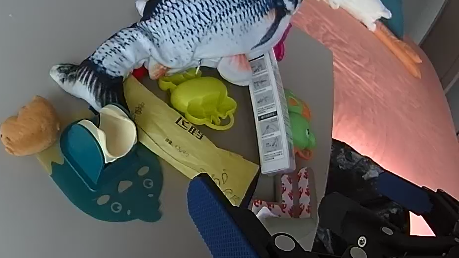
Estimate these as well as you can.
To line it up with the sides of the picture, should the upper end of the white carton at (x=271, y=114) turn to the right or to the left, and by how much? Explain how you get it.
Ends: upper (x=258, y=55); lower (x=279, y=174)
Result: Turn it 10° right.

